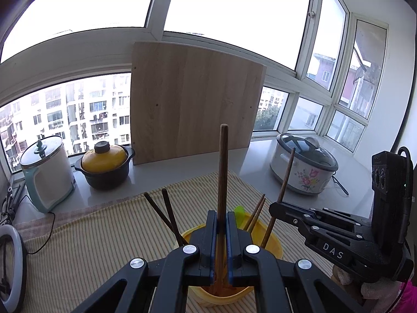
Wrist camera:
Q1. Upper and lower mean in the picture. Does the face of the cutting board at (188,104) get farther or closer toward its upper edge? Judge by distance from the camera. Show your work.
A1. Normal (right, down, forward): [0.52, 0.44, -0.73]
Result: closer

